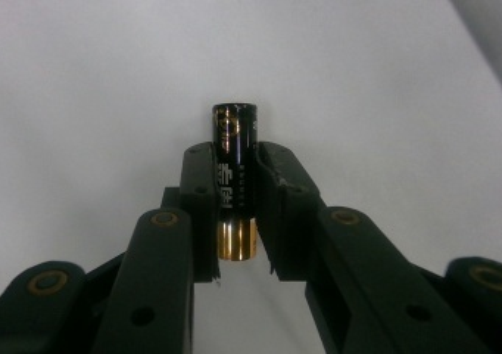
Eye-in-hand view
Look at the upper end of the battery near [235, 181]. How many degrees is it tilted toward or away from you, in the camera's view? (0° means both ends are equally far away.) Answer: toward by 7 deg
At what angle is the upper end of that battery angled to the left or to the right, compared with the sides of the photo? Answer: left by 1 deg
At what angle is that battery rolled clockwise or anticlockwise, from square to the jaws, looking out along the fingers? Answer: anticlockwise by 2 deg
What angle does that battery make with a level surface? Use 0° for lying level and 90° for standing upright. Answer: 0 deg
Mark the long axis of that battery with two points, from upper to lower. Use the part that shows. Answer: [234, 103] and [237, 260]
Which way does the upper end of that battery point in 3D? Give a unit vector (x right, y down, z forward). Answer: x=-0.02, y=-0.99, z=-0.11
